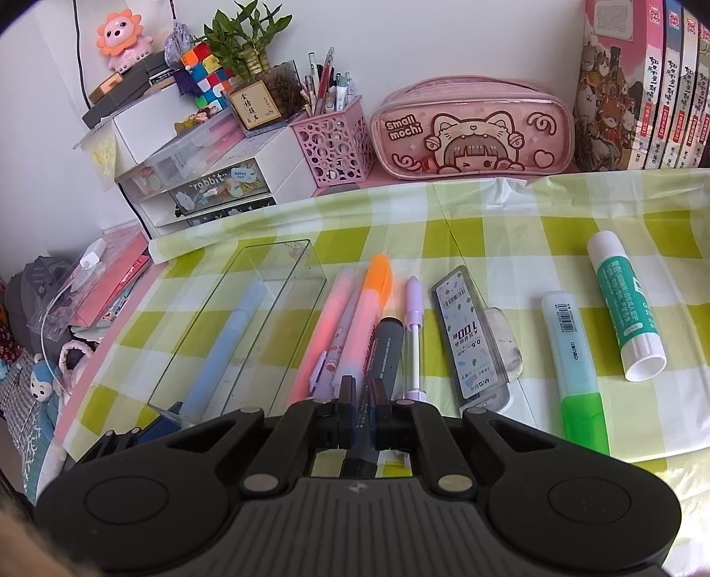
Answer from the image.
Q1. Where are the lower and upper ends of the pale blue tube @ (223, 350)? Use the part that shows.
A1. (188, 420) and (261, 280)

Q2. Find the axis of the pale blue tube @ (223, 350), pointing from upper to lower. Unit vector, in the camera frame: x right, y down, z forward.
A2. [-0.23, 0.69, -0.68]

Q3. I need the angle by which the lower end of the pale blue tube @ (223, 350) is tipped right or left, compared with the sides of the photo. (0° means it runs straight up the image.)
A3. left by 28°

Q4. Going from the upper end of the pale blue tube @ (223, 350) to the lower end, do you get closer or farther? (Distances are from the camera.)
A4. closer

